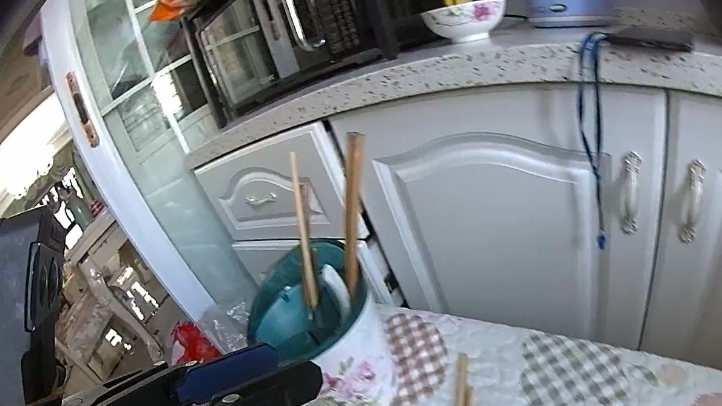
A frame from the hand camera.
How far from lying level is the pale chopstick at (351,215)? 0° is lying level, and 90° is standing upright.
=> 66°
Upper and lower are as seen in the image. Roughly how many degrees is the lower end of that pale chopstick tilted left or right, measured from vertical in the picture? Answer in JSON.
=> {"direction": "left", "degrees": 1}
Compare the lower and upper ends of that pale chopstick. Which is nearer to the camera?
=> upper
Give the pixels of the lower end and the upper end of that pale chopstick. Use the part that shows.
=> (352,298) and (355,132)
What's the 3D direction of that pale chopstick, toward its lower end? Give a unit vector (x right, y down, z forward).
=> [-0.01, 0.96, 0.29]
